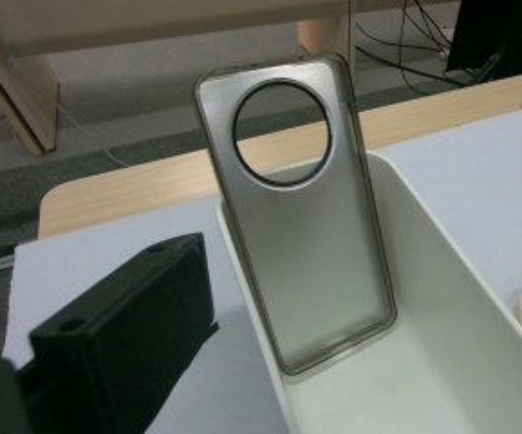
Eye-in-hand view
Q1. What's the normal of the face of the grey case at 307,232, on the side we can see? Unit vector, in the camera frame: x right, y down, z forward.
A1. [0.22, 0.18, -0.96]

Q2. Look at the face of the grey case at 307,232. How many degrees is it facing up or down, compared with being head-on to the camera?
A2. 13 degrees down

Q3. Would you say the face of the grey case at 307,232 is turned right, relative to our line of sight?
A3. yep

